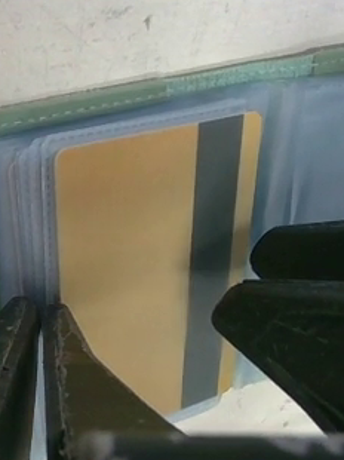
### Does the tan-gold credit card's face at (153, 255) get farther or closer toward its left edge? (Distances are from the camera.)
Closer.

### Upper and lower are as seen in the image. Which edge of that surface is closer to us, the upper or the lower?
Upper.

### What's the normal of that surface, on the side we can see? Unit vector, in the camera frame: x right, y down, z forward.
[0.56, 0.34, -0.76]

